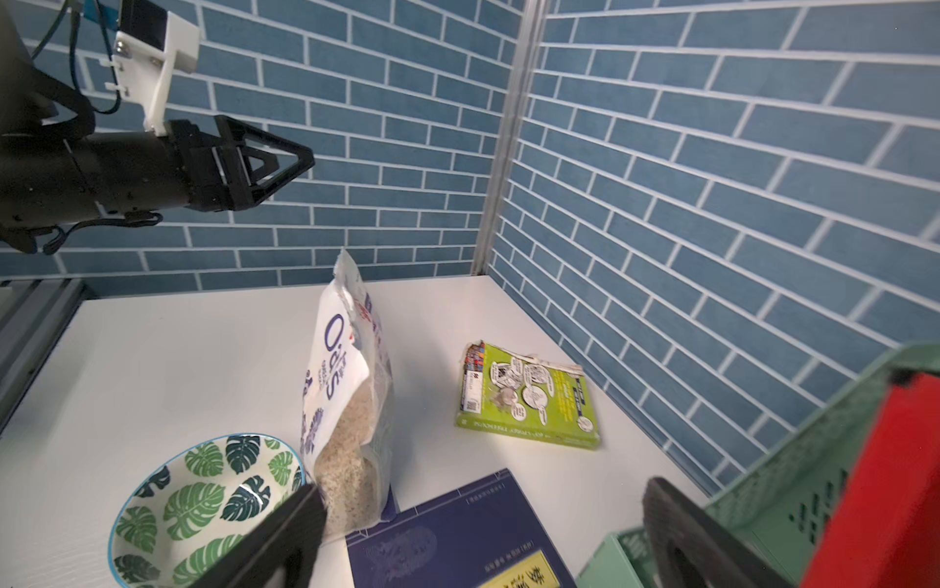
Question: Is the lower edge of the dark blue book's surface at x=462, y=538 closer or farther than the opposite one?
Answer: closer

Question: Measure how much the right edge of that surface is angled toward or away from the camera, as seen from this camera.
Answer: away by 12°

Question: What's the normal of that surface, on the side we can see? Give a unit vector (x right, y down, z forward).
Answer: x=0.21, y=-0.87, z=-0.45

